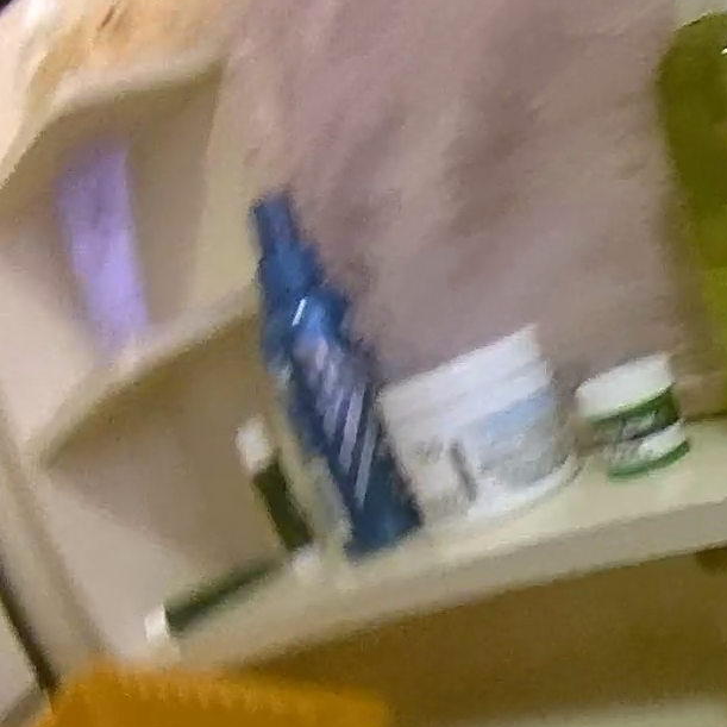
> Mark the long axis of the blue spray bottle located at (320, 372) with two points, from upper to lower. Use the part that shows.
(263, 198) and (392, 544)
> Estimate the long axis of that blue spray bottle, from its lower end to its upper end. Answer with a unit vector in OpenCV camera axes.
(-0.41, -0.91, 0.12)
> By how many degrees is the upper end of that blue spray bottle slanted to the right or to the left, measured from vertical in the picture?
20 deg left
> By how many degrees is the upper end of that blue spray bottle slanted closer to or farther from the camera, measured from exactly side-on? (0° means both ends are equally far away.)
8 deg farther
